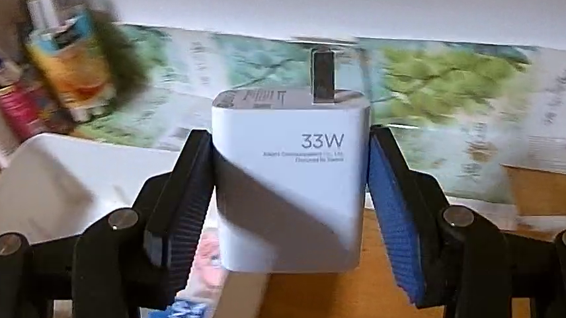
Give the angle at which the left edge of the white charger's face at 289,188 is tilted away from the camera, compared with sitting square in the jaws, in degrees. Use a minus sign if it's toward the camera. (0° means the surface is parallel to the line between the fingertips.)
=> 2
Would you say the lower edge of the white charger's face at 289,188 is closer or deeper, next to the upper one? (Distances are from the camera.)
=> deeper
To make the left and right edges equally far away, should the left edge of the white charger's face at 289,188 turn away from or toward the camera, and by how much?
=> turn it toward the camera by 2°
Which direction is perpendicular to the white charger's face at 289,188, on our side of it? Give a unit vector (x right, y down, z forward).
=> [-0.05, 0.40, -0.91]
